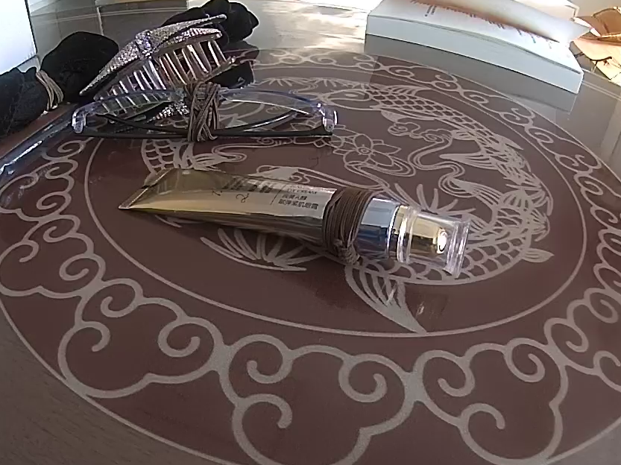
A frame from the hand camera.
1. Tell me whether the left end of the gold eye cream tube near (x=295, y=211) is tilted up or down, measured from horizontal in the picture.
up
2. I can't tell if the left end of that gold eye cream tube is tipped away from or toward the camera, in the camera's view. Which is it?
away
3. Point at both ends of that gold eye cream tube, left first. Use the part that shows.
(x=123, y=183) and (x=464, y=253)
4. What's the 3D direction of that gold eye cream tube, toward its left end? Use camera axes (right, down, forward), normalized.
(-0.89, -0.21, 0.41)
